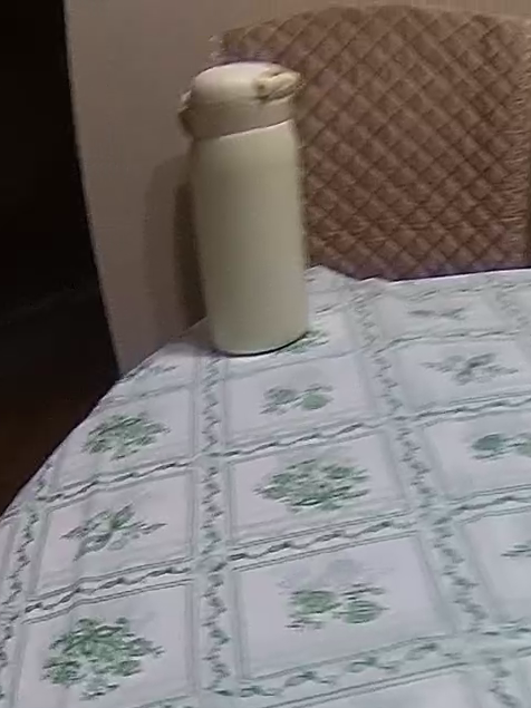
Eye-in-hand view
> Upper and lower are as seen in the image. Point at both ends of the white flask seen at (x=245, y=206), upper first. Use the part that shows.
(x=237, y=62) and (x=260, y=352)
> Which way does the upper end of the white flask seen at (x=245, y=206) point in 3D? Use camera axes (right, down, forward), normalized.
[-0.14, -0.90, -0.41]
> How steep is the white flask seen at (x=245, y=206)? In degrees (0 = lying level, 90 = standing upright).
89°
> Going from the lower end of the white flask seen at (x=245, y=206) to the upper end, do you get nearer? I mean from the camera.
yep
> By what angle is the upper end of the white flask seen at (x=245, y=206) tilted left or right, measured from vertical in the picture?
4° left
